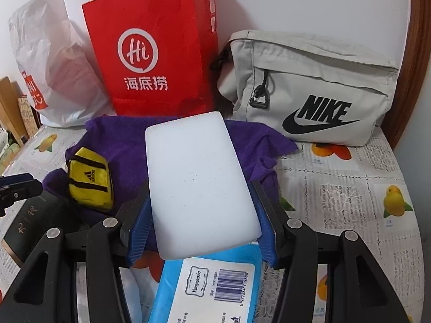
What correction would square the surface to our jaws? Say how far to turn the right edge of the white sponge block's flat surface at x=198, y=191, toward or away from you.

turn it 4° away from me

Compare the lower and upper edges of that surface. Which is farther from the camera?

upper

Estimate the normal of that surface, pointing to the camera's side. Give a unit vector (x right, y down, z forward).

(-0.01, -0.48, -0.88)

